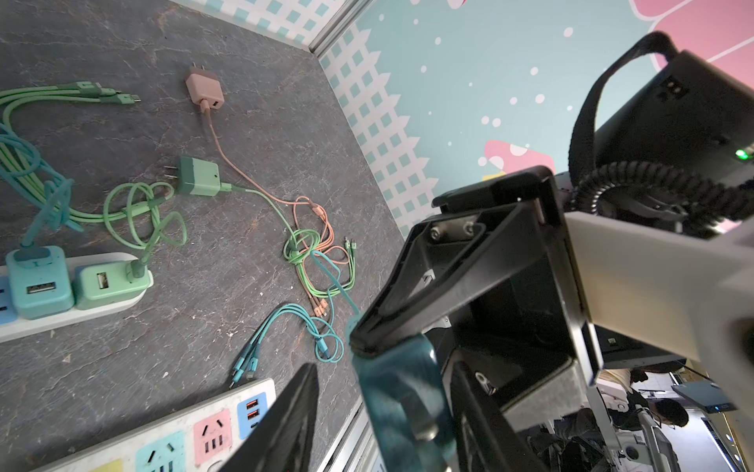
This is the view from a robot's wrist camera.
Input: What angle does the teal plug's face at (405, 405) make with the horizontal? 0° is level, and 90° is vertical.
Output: 53°
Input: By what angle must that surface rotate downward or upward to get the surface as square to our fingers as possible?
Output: turn it downward by 22°
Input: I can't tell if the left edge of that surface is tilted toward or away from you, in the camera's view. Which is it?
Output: toward me
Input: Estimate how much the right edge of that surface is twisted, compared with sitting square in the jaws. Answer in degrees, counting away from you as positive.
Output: 8
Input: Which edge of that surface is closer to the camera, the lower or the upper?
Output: the upper edge
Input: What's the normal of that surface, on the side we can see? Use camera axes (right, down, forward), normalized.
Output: x=0.13, y=0.12, z=-0.99
